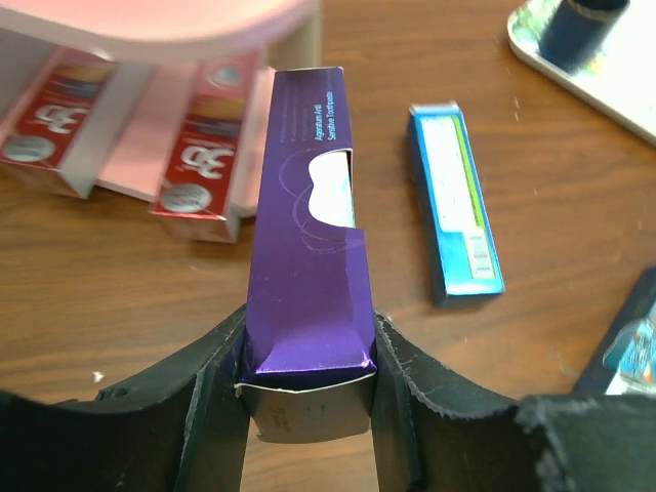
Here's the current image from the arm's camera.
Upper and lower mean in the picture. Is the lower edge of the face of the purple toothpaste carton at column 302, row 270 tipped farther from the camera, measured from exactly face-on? no
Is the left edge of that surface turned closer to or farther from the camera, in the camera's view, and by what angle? farther by 4 deg
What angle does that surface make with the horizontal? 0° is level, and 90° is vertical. 16 deg
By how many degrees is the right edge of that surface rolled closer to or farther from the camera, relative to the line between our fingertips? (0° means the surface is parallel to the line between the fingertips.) closer by 1 deg
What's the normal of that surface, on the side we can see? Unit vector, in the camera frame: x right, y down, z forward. x=-0.01, y=-0.65, z=-0.76
